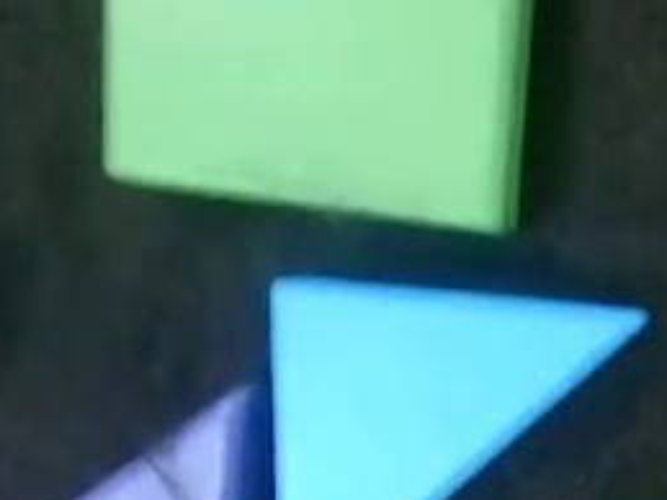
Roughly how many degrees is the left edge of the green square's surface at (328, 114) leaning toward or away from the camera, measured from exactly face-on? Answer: 17 deg away from the camera.
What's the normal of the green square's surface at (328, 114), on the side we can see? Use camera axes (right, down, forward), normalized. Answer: [-0.30, -0.01, -0.96]
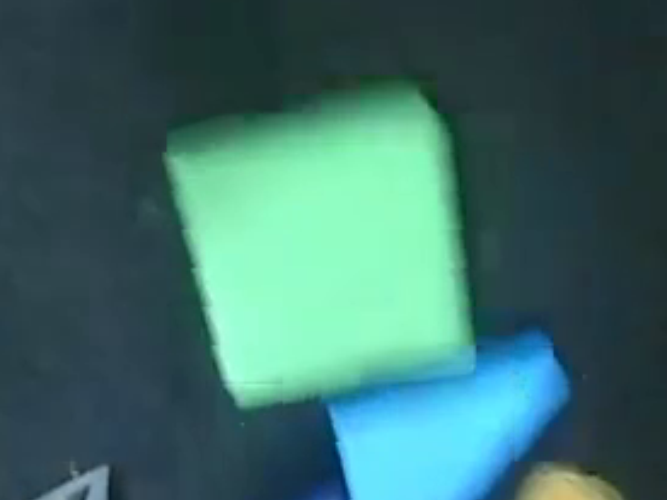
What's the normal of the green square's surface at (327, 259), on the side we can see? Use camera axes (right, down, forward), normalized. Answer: [0.14, 0.37, -0.92]
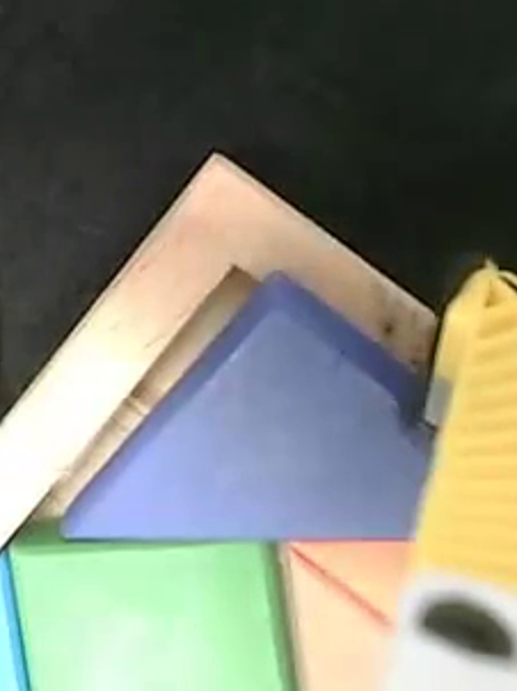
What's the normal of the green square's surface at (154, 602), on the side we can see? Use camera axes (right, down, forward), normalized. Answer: [0.03, 0.38, -0.93]
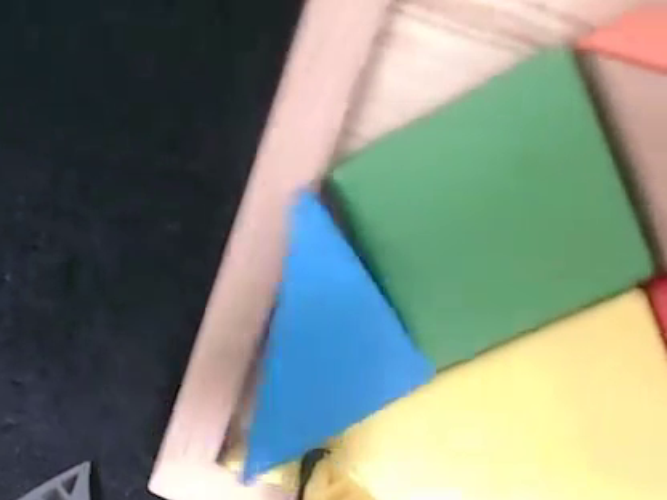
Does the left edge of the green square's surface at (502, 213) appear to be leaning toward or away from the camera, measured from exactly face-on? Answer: Toward the camera.
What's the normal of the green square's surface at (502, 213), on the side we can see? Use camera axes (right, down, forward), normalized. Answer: [0.12, 0.16, -0.98]
